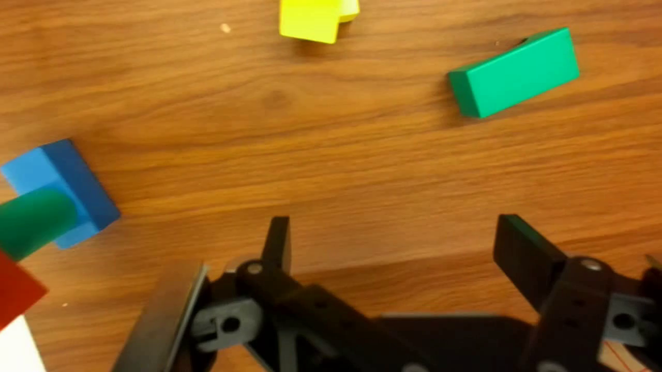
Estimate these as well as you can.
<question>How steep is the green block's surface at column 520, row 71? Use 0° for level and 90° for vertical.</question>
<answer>5°</answer>
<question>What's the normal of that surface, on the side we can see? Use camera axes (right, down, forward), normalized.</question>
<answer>x=0.03, y=0.34, z=-0.94</answer>
